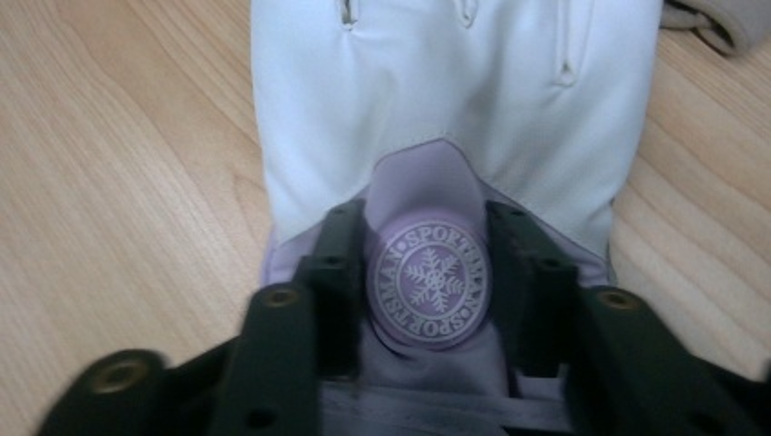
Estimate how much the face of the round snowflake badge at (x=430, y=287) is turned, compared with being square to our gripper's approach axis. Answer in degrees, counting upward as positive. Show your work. Normal (right, down, forward): [0.02, -0.07, -1.00]
Fingers: [-0.01, -0.31, 0.95]
Result: 22
